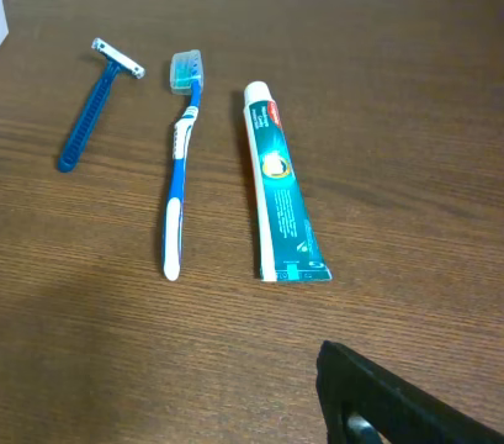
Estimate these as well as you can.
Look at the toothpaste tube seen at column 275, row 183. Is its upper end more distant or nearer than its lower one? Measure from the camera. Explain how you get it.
Ends: upper column 252, row 82; lower column 298, row 284
Axis, lower to upper (right, down, forward): [-0.15, -0.88, 0.45]
Result: More distant.

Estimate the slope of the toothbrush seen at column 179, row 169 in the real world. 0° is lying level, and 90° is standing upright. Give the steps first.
Ends: upper column 193, row 49; lower column 167, row 280
Axis, lower to upper (right, down, forward): [-0.01, -0.82, 0.58]
Up: [0.29, -0.55, -0.78]
Result: 0 deg.

